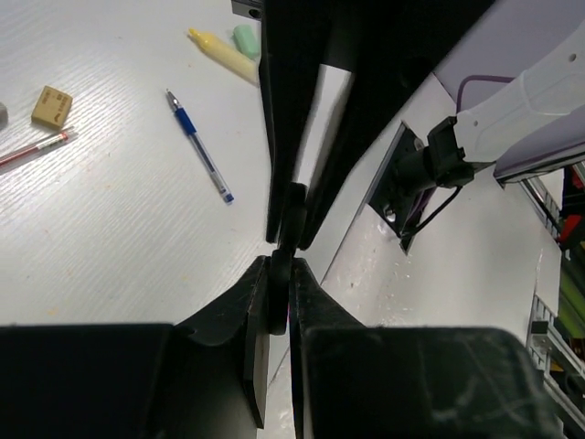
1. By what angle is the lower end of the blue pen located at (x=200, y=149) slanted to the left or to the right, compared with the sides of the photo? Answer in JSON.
{"direction": "right", "degrees": 29}
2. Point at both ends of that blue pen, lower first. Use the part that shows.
(x=231, y=203) and (x=167, y=89)
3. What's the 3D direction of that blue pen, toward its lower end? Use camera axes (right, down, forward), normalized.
(0.47, 0.87, 0.13)
